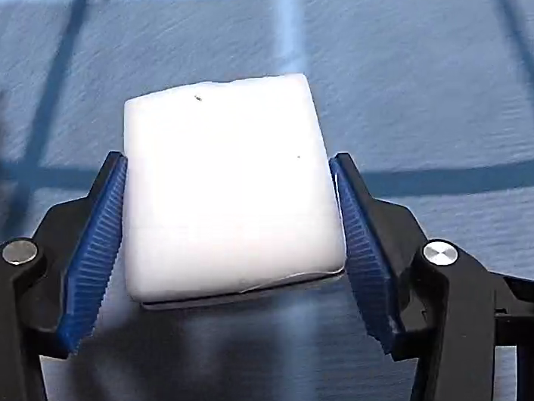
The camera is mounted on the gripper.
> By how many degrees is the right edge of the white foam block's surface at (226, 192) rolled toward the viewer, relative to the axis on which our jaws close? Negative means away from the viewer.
5
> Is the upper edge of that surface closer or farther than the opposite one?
farther
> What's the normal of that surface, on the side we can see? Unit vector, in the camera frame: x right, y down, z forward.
x=-0.01, y=-0.32, z=-0.95
